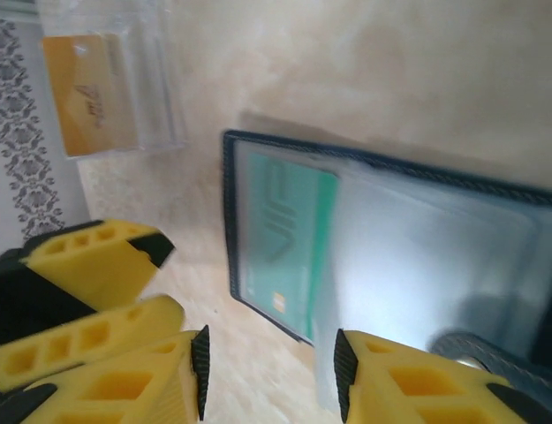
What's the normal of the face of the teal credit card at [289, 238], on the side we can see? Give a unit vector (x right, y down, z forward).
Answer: [-0.76, 0.21, -0.62]
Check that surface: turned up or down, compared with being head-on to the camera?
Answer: Down
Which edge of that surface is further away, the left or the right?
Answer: Left
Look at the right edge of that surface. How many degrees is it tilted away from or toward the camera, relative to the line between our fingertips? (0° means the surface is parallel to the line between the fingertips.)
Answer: 51° toward
